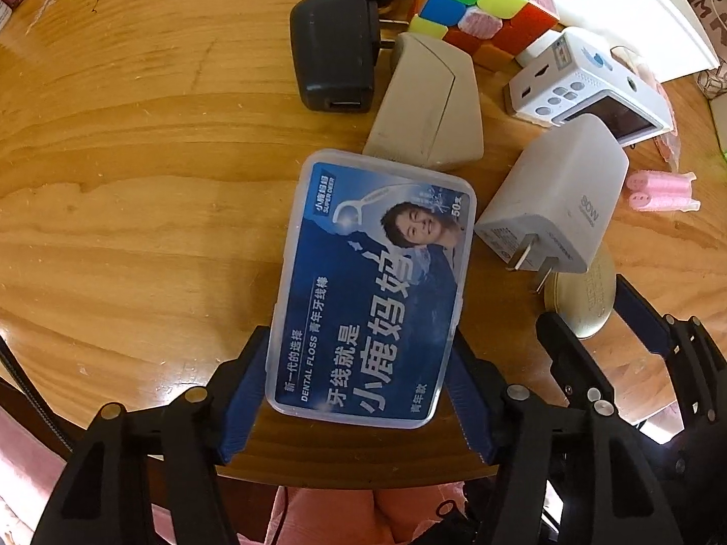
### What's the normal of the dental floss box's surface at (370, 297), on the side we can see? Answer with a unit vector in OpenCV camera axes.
x=0.09, y=0.04, z=-1.00

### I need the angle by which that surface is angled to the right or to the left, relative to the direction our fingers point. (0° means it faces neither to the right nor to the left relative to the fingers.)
2° right

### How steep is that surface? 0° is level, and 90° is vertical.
3°

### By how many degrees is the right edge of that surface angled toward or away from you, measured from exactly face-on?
6° away

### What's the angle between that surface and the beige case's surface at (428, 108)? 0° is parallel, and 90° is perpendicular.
6°

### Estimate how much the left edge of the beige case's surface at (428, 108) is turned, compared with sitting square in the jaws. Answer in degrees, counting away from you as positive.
-6

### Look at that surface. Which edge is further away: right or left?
right

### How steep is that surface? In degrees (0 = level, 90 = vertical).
3°

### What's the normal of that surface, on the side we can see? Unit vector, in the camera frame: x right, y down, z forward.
x=0.15, y=0.11, z=-0.98

